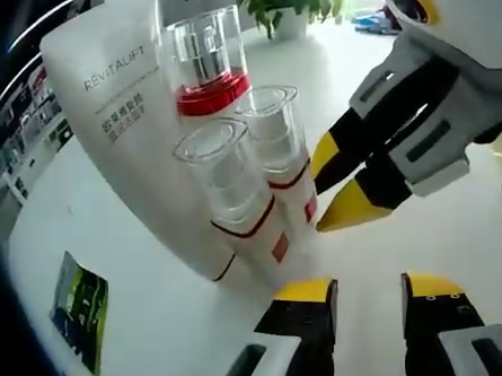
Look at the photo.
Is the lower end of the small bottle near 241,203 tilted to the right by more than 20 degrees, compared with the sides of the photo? Yes
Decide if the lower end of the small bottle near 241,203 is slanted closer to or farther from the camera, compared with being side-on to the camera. Farther from the camera
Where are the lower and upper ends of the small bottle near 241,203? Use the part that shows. 288,278 and 205,123
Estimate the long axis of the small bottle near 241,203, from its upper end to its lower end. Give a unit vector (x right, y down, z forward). x=0.36, y=0.75, z=0.56
